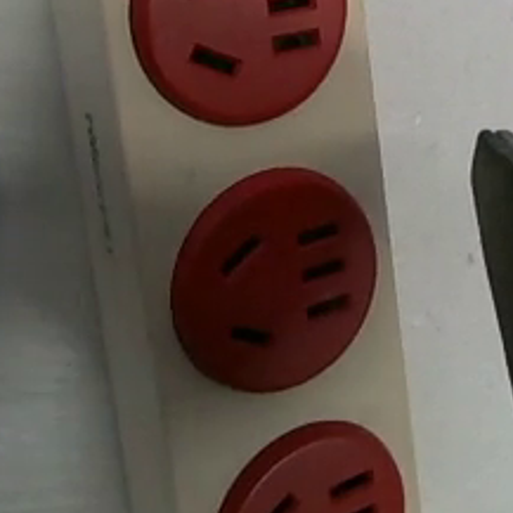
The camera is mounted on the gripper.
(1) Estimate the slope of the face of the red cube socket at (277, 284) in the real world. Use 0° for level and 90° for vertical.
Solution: 1°
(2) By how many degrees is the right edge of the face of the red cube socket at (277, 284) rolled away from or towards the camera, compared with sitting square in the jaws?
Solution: Away by 27°
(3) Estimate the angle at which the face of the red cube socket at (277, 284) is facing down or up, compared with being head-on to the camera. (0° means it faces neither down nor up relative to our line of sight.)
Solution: Down by 21°
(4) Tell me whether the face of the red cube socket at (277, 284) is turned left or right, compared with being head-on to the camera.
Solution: Right
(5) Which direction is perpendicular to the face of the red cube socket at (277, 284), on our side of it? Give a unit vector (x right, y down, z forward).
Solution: (0.44, 0.29, -0.85)
